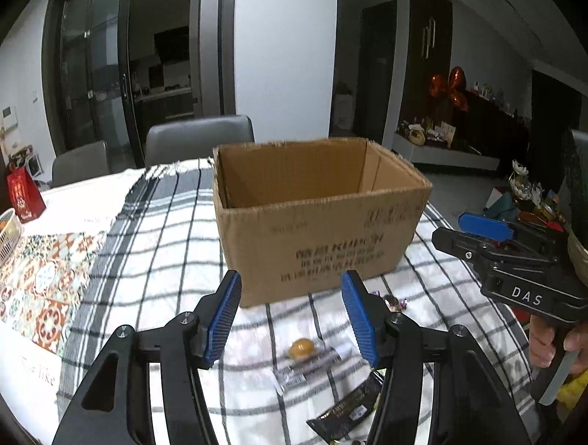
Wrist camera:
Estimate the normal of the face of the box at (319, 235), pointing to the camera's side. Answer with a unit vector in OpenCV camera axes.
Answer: [0.28, 0.63, -0.72]
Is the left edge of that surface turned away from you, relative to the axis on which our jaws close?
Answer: No
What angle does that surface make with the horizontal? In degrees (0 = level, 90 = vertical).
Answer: 88 degrees
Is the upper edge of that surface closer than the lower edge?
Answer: Yes
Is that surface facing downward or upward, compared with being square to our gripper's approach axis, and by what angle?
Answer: 24 degrees downward
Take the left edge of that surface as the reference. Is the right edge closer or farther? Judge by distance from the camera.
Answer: Farther
